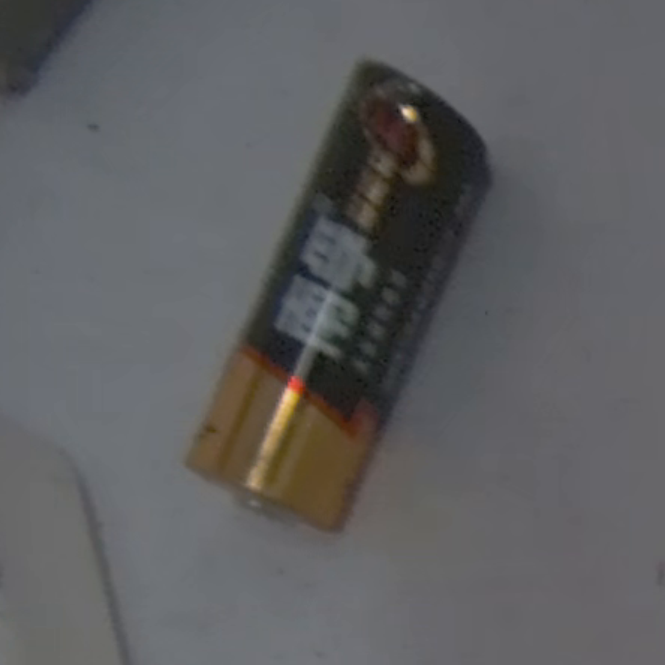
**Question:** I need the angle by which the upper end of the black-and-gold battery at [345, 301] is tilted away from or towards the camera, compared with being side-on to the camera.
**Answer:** 10 degrees away

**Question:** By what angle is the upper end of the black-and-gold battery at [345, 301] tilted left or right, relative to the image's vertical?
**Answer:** 23 degrees right

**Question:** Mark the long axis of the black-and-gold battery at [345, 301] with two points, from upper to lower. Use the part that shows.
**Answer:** [432, 92] and [259, 504]

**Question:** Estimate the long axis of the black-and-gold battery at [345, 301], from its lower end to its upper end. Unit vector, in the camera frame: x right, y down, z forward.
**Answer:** (0.43, -0.89, 0.15)

